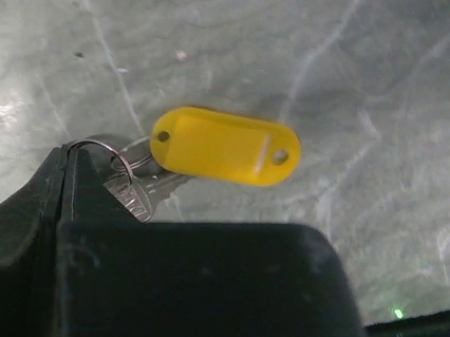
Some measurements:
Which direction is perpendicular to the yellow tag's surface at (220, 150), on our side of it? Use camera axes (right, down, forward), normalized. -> [0.13, 0.39, -0.91]
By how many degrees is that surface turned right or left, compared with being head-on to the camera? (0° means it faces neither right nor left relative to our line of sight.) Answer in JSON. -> {"direction": "right", "degrees": 8}
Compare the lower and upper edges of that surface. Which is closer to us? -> The upper edge
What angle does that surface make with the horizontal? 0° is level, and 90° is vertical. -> 10 deg
